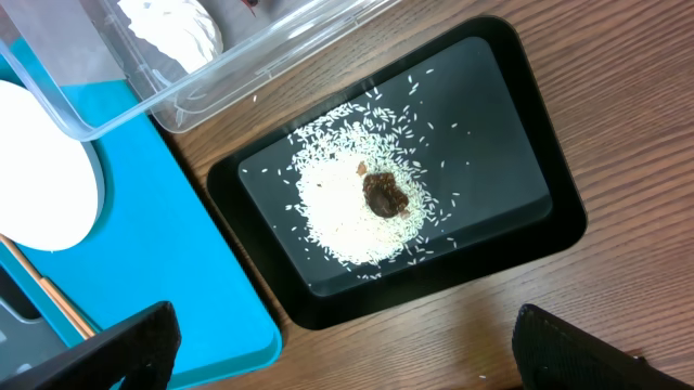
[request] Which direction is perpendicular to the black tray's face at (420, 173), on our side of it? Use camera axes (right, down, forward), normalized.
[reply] x=-0.18, y=0.34, z=-0.92
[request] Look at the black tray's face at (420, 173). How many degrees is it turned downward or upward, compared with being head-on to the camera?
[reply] Down by 17°
